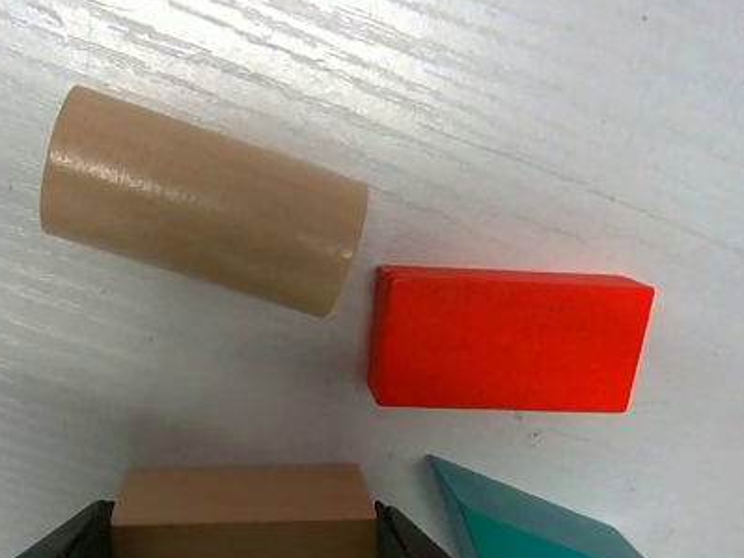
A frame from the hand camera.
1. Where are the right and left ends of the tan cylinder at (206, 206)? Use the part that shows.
(355, 254) and (47, 156)
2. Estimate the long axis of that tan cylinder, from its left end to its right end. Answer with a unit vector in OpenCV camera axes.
[0.93, 0.30, 0.22]
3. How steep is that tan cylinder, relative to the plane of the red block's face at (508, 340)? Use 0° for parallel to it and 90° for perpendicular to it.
1 degree
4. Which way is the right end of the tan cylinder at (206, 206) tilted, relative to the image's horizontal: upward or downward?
down
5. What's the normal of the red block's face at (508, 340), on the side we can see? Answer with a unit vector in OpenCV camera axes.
[0.16, 0.15, -0.97]
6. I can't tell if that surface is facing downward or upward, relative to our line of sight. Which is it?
down
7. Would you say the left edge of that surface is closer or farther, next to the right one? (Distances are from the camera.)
closer
